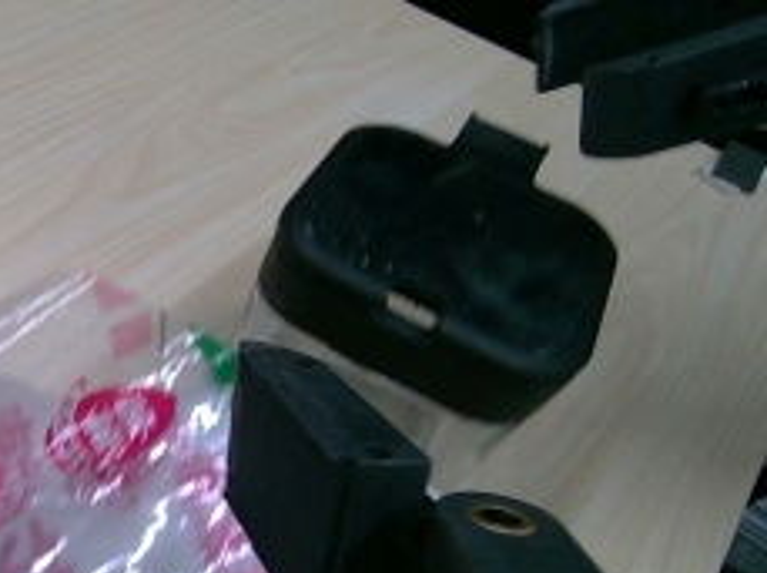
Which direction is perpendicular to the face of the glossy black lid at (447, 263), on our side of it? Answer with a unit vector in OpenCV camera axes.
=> (0.40, -0.69, -0.61)
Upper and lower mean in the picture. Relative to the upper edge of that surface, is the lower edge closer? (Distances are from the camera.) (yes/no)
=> Yes
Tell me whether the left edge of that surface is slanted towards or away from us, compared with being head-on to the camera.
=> Towards
